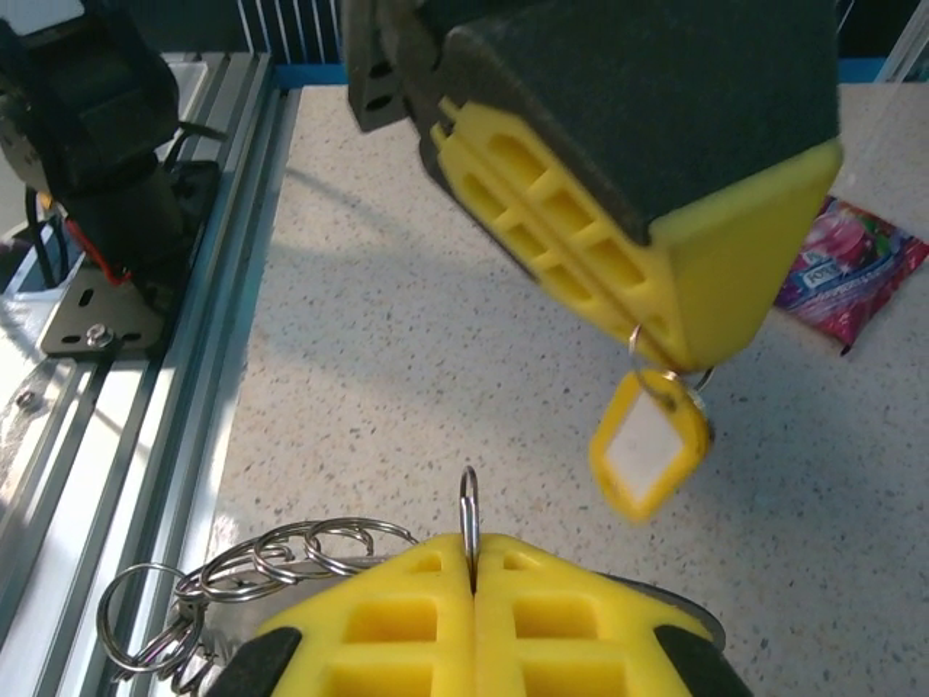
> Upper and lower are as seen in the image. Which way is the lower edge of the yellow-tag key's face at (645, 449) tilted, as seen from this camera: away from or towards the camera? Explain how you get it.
Normal (right, down, forward): (-0.90, 0.18, -0.39)
Result: Away
